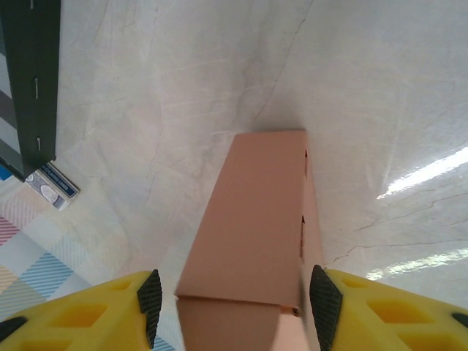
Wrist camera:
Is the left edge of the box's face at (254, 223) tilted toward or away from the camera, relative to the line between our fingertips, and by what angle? 10° away from the camera
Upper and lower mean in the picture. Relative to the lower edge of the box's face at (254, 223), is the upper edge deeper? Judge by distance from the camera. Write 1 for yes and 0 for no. 1
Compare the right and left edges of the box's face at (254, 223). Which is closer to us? the right edge
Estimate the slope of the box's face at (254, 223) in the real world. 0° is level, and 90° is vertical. 87°
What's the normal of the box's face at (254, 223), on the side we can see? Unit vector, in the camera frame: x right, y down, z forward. x=-0.19, y=-0.81, z=-0.56
